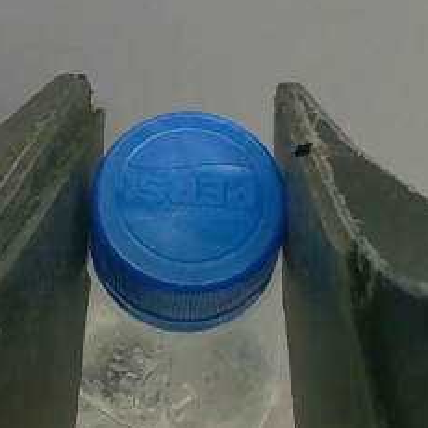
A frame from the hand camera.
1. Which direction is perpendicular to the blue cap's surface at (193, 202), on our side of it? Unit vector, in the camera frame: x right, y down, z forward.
x=0.09, y=-0.22, z=-0.97
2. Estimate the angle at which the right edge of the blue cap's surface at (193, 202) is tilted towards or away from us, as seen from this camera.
away by 4 deg
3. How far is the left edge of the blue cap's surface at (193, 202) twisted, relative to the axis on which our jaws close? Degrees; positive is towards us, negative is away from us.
5
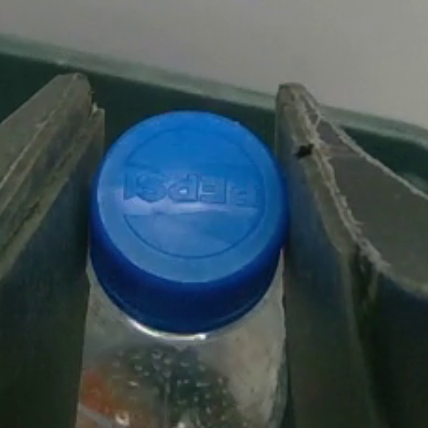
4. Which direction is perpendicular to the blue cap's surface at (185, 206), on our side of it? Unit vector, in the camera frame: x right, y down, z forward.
x=0.04, y=-0.47, z=-0.88
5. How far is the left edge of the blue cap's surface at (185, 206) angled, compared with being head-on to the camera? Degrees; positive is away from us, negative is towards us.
-1
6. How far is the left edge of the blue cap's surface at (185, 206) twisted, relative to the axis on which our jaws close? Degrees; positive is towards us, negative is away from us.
2
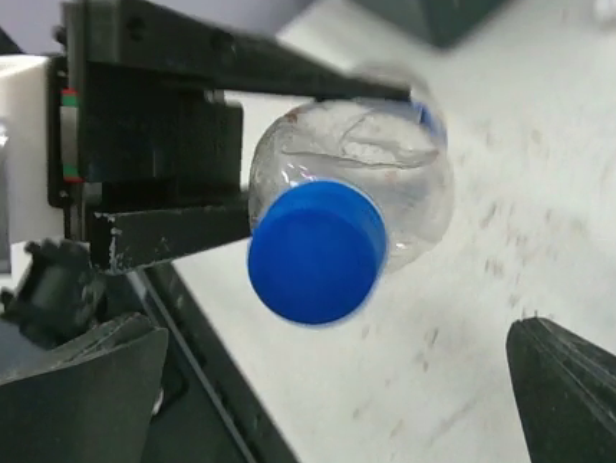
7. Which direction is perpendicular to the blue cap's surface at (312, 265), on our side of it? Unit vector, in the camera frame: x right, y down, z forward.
x=-0.23, y=0.14, z=-0.96
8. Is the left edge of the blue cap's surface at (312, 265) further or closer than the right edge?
further
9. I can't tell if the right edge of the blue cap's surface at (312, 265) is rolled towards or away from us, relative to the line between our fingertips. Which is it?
towards
